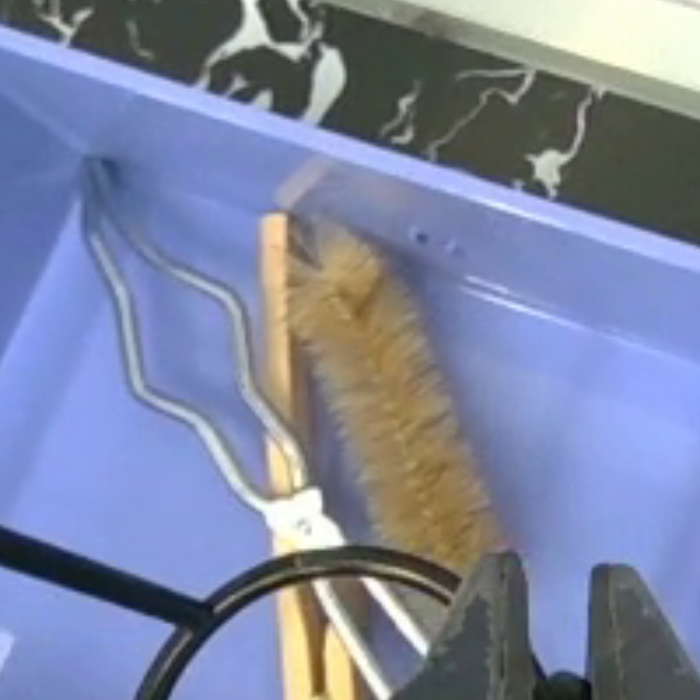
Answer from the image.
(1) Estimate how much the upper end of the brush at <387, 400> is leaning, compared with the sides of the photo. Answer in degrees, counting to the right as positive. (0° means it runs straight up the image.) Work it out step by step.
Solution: Ends: upper <313, 224>; lower <460, 575>
Result: -23
